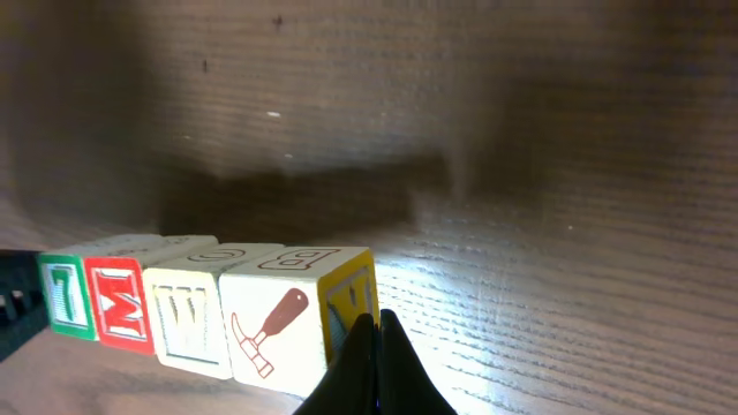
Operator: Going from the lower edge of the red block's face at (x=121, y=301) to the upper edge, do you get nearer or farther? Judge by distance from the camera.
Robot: nearer
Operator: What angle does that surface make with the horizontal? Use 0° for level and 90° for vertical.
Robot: 12 deg
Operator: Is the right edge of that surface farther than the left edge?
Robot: no
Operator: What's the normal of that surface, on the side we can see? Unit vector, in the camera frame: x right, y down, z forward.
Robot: [-0.46, 0.16, -0.87]
